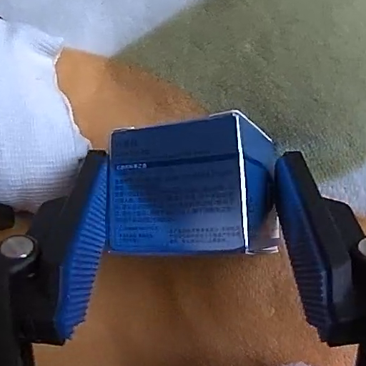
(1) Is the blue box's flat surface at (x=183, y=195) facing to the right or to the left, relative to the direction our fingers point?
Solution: Left.
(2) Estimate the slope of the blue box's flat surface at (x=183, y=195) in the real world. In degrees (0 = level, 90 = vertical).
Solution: 22°.
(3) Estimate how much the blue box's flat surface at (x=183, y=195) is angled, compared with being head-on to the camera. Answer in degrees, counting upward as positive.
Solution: -1
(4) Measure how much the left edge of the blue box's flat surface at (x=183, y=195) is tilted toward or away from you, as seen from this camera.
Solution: Away by 23°.
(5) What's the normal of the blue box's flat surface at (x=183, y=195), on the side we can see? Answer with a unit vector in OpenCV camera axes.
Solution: x=-0.39, y=-0.01, z=-0.92
